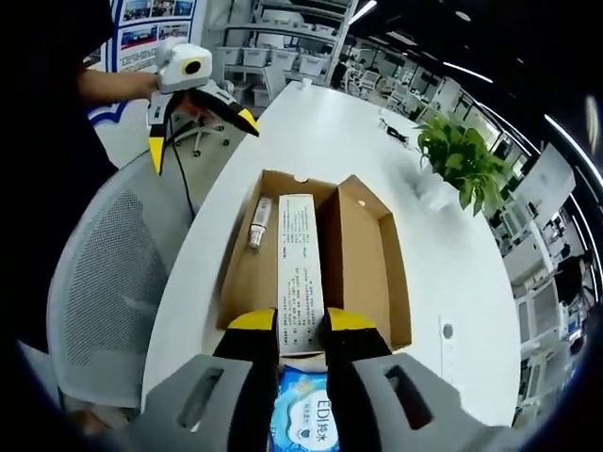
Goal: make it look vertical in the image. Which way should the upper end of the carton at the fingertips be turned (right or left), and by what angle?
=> Turn it right by 1°.
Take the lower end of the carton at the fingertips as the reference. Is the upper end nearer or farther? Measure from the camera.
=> Farther.
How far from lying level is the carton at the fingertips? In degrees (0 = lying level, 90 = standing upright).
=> 2°.
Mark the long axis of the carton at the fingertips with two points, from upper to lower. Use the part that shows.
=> (297, 194) and (301, 357)
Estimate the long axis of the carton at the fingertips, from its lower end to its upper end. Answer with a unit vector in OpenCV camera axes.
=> x=-0.02, y=-0.82, z=0.57
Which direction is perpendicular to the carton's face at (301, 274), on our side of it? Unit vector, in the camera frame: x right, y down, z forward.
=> x=0.05, y=-0.56, z=-0.82
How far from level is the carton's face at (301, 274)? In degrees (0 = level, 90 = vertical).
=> 10°.
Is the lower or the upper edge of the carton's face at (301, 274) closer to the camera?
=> Lower.
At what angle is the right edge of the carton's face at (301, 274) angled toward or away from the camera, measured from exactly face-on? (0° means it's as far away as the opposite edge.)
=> Away by 3°.
